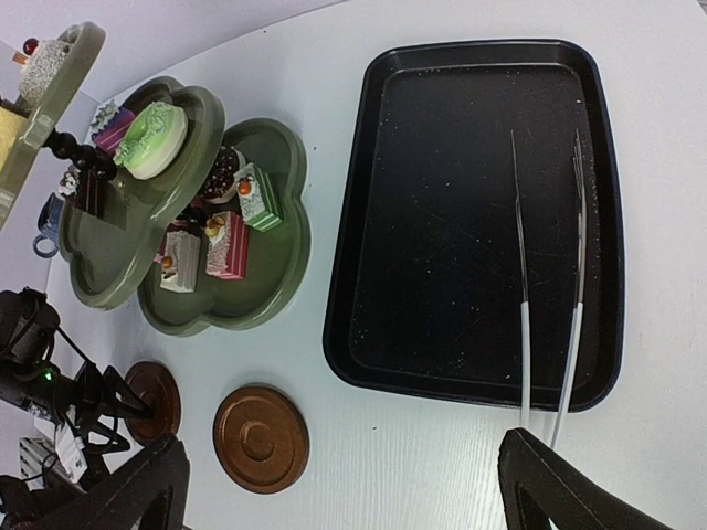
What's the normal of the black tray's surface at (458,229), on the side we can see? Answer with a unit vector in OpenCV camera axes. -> [-0.36, -0.24, -0.90]
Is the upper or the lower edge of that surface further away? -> Upper.
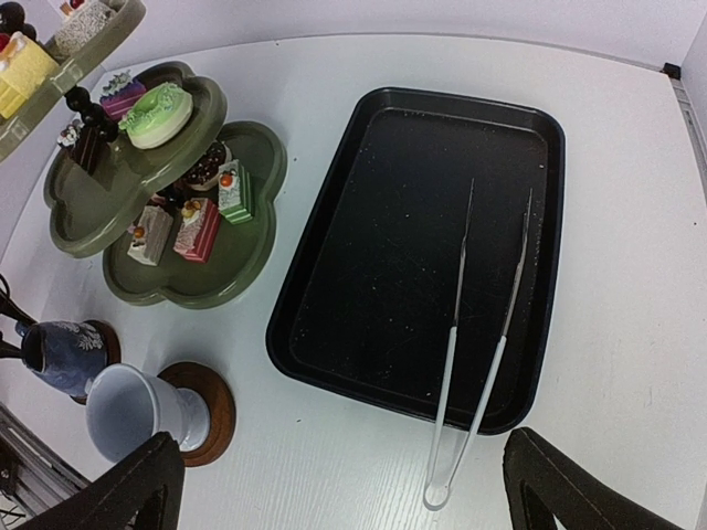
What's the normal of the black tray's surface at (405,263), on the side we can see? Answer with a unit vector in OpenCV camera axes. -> [-0.20, -0.37, -0.91]
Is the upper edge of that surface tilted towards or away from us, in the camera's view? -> Away.
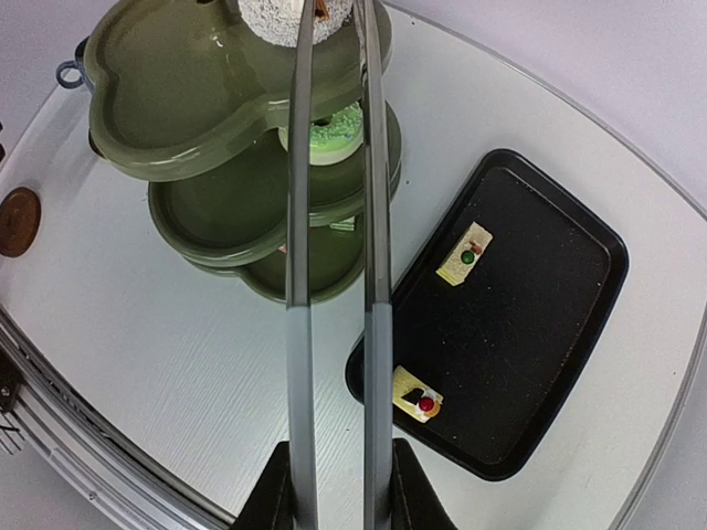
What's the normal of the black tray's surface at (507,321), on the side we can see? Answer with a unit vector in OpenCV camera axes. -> [0.02, -0.17, -0.98]
